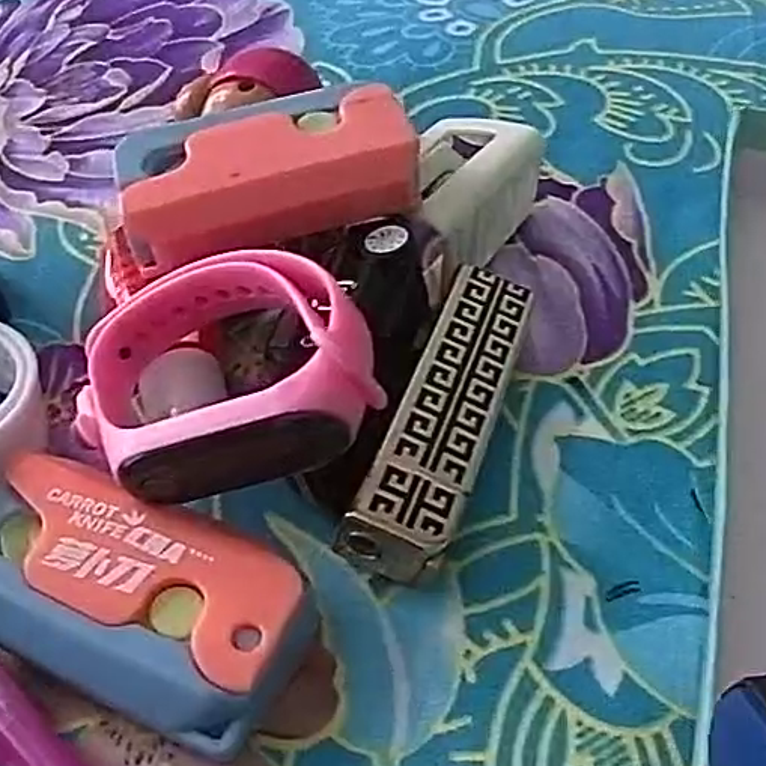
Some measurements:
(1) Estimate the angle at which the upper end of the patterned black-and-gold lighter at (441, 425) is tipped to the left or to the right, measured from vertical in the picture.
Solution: 22 degrees right
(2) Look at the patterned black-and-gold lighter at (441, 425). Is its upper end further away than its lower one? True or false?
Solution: true
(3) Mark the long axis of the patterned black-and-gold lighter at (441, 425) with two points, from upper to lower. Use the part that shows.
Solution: (501, 273) and (378, 575)
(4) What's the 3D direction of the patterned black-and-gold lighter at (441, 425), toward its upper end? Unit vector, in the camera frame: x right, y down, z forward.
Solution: (0.33, -0.68, 0.65)
